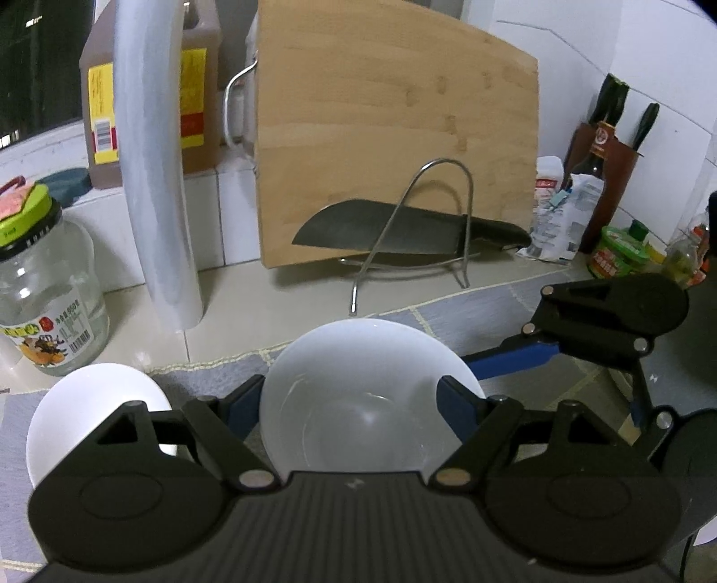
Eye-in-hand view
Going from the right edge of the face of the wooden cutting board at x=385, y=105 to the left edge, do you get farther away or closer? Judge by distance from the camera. Closer.
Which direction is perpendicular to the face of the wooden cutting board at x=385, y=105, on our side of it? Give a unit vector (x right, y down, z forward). (0.47, 0.34, -0.81)
